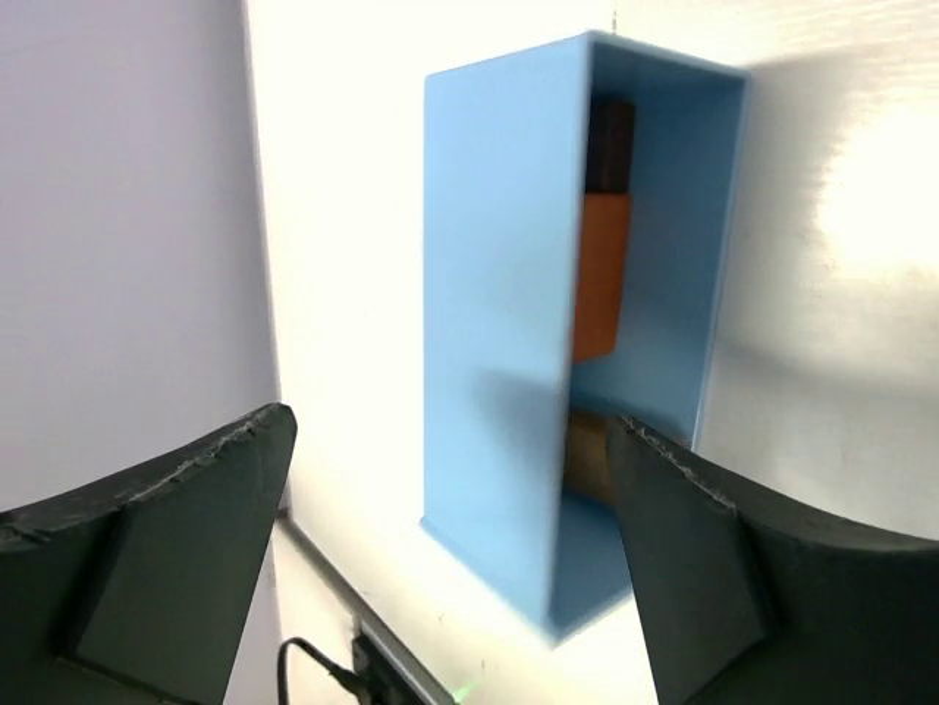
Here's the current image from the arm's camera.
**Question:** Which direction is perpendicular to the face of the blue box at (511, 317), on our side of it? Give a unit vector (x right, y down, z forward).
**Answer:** x=-0.78, y=0.15, z=-0.61

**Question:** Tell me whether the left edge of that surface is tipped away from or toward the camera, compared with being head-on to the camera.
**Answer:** away

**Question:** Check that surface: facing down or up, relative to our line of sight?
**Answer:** down

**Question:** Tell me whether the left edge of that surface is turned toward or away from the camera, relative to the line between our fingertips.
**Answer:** away

